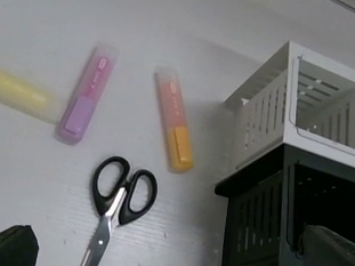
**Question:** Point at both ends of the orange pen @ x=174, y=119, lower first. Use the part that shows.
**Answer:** x=183, y=171 and x=165, y=66

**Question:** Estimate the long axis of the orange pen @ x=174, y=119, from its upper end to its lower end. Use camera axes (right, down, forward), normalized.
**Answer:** x=0.16, y=0.90, z=-0.42

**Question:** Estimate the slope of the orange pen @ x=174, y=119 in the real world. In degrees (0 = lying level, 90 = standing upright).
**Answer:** 3°

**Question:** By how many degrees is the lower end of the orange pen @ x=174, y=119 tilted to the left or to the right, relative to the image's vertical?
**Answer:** to the right by 10°

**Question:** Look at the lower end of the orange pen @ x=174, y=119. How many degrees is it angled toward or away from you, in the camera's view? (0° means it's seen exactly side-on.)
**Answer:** toward me by 27°

